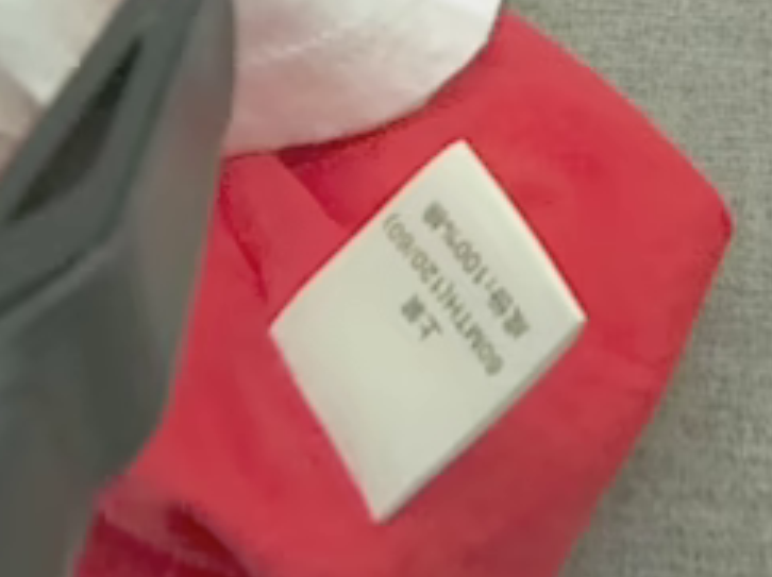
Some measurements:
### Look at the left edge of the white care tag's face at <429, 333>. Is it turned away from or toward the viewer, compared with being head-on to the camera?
Away from the viewer.

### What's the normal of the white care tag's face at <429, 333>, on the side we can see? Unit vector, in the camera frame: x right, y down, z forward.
x=-0.49, y=-0.08, z=-0.86

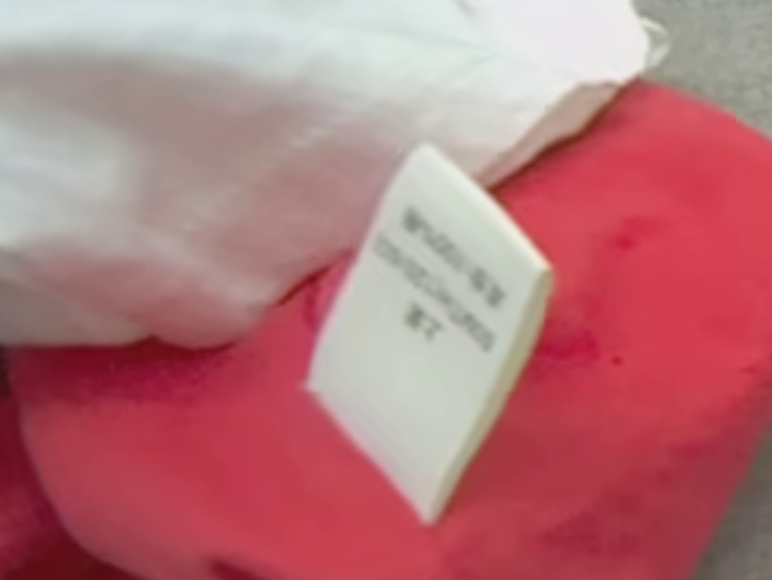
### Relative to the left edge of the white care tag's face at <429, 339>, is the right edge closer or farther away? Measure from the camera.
Closer.

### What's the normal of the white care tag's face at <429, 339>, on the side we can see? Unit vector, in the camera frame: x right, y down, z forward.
x=-0.81, y=-0.07, z=-0.58

